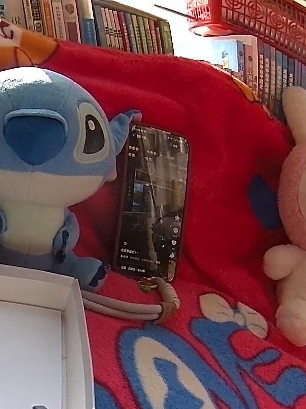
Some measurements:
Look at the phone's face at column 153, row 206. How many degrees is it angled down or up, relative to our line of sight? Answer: 1° up.
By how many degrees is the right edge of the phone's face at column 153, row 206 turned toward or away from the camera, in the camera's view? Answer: 23° away from the camera.
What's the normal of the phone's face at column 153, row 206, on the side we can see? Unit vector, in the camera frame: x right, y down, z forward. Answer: x=0.39, y=-0.02, z=-0.92
